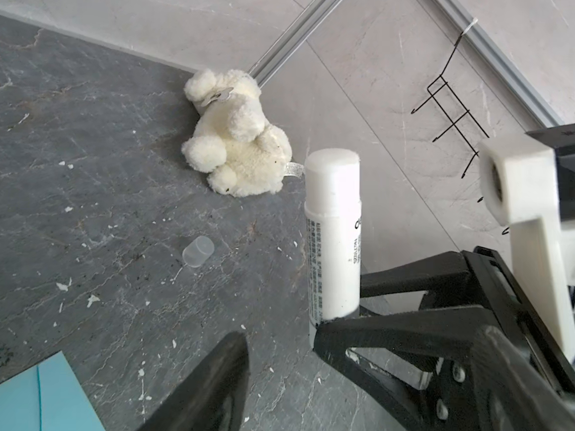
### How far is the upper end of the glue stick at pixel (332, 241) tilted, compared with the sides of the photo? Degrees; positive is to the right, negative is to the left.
-1

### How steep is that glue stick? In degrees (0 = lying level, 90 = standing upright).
42°

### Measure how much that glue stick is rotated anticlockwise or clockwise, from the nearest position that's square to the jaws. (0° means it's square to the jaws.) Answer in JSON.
{"direction": "none", "degrees": 0}

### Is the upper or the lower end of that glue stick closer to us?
Upper

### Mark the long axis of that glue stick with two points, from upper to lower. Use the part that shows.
(330, 148) and (335, 344)

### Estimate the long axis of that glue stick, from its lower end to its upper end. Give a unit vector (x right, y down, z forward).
(-0.07, -0.91, -0.42)

